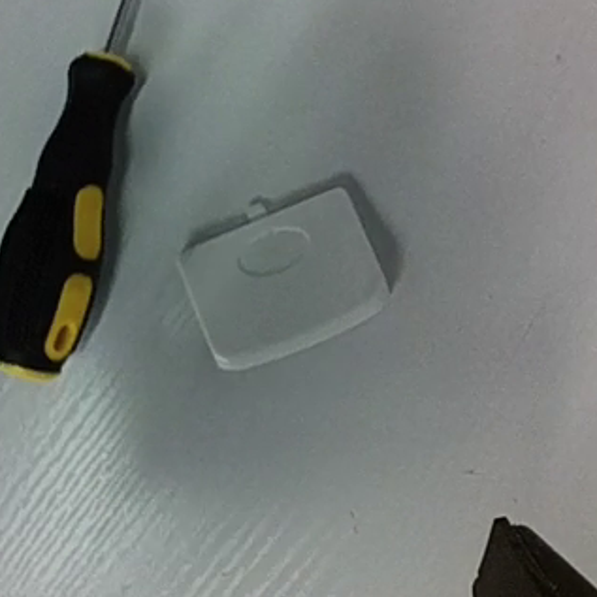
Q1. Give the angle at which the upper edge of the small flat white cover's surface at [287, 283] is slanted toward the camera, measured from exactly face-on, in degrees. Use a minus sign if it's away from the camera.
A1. -2

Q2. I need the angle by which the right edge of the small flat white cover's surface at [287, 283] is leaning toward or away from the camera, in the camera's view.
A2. 1 deg away

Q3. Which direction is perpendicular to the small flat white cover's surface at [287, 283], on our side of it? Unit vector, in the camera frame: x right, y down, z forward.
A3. (0.03, -0.02, -1.00)

